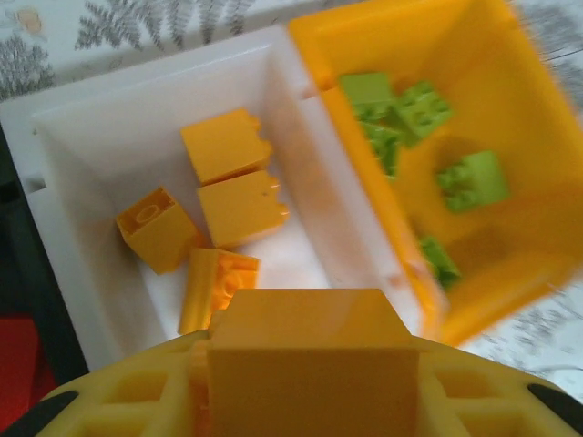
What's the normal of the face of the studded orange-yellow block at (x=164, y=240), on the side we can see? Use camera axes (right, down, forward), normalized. (0.42, 0.32, -0.85)
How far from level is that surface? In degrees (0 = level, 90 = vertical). 35°.
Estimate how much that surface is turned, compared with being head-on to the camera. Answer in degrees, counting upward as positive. -22
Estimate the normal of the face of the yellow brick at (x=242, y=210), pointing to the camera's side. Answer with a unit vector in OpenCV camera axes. (0.15, -0.17, -0.97)
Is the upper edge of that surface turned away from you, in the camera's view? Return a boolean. True
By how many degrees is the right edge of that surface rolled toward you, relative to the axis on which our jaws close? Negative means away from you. -10
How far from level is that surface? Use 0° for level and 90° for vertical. 2°.
